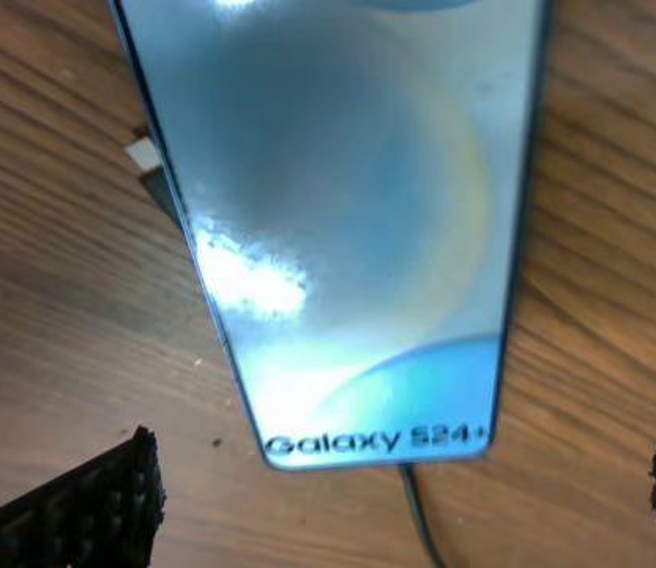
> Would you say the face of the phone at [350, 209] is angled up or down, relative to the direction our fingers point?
Down
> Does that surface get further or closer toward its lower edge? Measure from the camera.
Further
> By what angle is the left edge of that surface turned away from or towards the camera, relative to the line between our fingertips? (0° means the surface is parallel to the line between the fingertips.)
3° towards
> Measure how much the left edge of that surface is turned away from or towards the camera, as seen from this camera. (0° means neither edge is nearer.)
3° away
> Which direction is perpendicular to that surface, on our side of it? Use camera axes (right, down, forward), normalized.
[-0.08, 0.61, -0.79]
